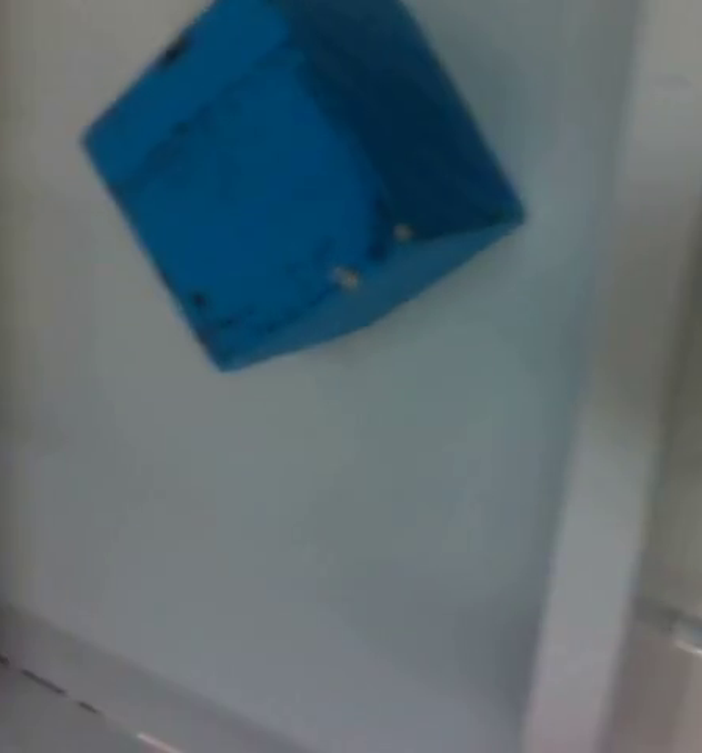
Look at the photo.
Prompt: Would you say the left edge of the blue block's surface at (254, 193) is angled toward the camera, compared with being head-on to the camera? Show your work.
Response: Normal (right, down, forward): (-0.58, 0.19, -0.79)
Result: No.

